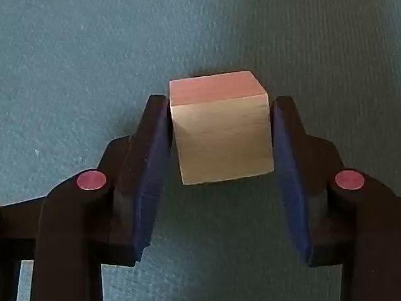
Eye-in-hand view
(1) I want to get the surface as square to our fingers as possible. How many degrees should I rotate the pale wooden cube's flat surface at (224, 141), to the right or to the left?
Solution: Turn it 3 degrees to the left
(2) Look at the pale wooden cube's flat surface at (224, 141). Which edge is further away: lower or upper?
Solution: The lower edge
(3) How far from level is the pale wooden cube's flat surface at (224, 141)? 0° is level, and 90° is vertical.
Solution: 49 degrees
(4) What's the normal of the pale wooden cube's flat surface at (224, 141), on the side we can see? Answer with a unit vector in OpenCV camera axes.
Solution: (0.01, 0.49, -0.87)
